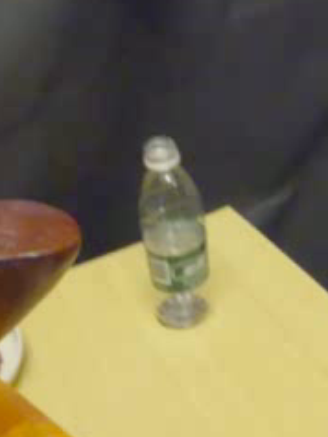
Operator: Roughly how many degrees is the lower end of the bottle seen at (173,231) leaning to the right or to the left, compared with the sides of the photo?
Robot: 7 degrees right
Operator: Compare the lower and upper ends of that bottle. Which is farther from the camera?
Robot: lower
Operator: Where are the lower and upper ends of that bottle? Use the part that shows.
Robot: (182,327) and (158,136)
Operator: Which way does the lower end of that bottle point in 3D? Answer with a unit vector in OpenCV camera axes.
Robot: (0.13, 0.90, 0.42)
